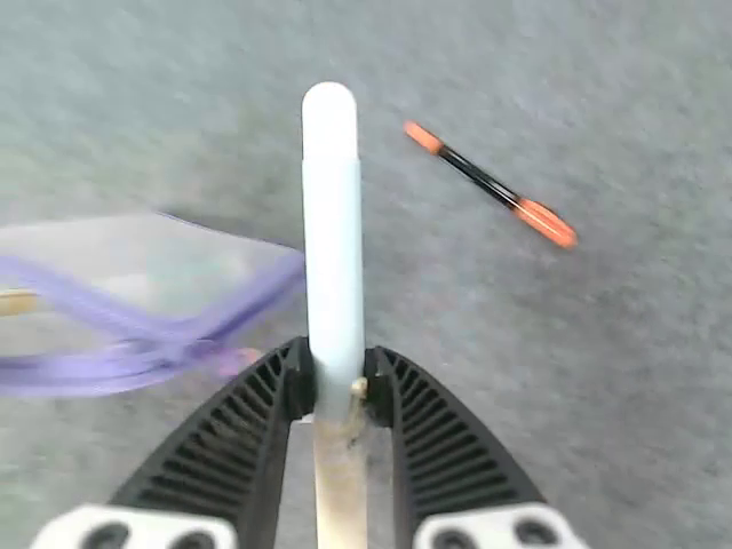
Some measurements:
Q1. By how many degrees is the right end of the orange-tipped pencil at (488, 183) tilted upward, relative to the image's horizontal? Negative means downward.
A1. -35

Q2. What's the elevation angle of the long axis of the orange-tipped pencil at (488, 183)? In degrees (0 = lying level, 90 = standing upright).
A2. 3 degrees

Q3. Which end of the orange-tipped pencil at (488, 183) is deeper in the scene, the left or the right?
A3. left

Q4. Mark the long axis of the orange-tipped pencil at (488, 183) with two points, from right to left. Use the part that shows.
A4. (576, 244) and (404, 124)

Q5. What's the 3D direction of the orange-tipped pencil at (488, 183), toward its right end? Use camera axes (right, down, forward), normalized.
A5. (0.74, 0.61, -0.28)

